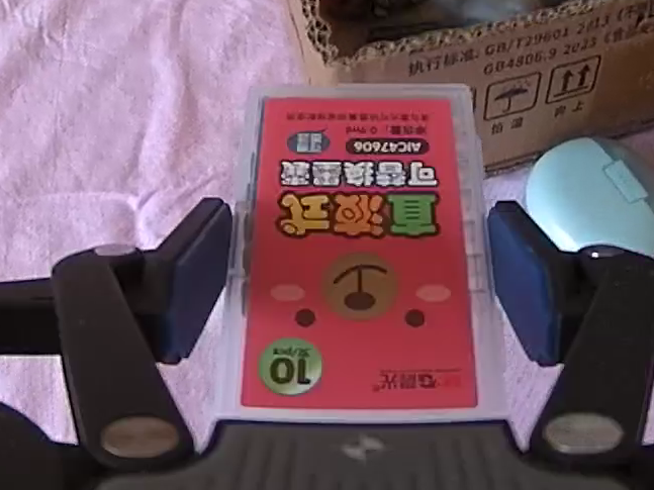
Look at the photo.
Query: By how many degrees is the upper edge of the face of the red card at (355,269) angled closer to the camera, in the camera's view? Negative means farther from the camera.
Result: -28
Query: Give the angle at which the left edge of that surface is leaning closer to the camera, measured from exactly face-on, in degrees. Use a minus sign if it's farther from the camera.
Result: -1
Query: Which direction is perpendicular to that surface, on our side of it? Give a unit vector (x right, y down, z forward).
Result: x=-0.05, y=-0.49, z=-0.87
